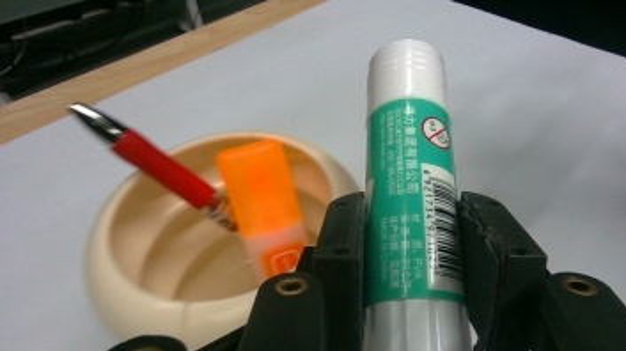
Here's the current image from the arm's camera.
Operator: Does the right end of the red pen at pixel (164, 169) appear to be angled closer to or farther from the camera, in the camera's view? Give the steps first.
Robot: Ends: right (240, 222); left (71, 105)
Axis, left to right (right, down, forward): [0.65, 0.60, 0.46]
Result: Farther from the camera
